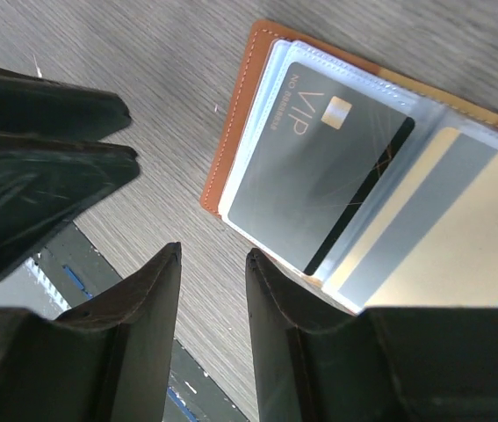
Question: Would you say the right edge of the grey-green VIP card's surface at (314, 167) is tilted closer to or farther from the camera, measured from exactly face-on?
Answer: closer

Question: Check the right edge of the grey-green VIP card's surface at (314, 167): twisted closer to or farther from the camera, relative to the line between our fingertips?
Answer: closer

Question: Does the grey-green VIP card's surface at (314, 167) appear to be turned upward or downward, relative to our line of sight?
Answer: down

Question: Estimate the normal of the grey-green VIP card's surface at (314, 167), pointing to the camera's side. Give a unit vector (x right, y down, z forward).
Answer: (-0.51, 0.35, -0.79)

